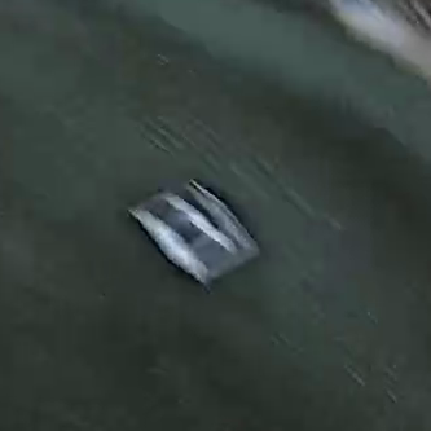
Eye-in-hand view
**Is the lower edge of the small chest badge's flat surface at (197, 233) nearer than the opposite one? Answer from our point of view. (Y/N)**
Y

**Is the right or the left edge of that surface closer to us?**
Left

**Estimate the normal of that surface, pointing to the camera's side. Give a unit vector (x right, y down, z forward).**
(0.23, -0.62, -0.75)

